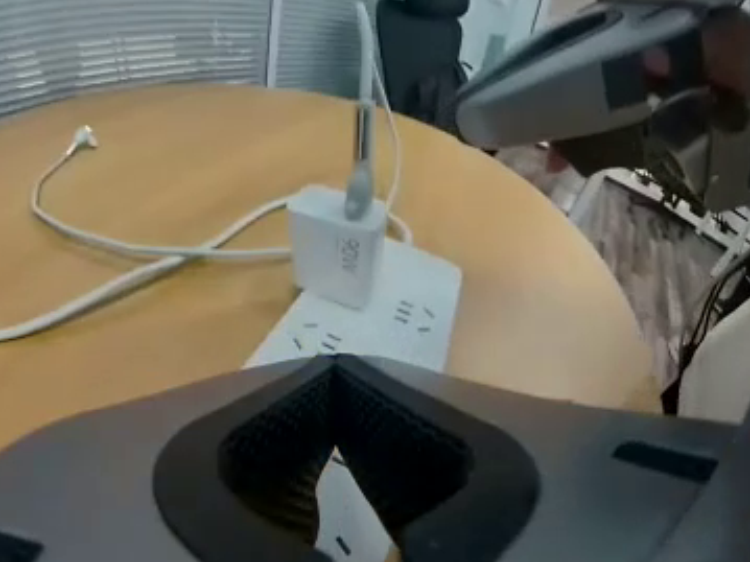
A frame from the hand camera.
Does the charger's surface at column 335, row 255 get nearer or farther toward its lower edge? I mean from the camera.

farther

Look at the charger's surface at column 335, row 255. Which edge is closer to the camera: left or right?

the right edge

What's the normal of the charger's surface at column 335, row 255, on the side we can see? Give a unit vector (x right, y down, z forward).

[-0.27, 0.65, -0.71]

